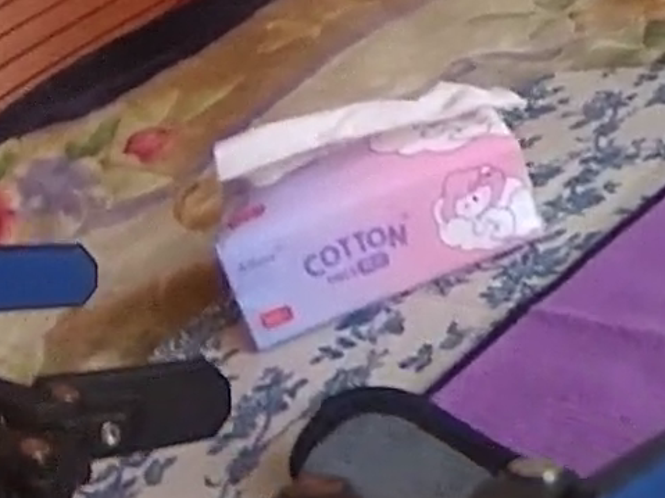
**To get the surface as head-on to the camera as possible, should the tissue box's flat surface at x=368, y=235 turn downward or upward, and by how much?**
Turn it upward by 20 degrees.

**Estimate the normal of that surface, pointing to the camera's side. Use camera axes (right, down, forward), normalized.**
[0.03, 0.35, -0.94]

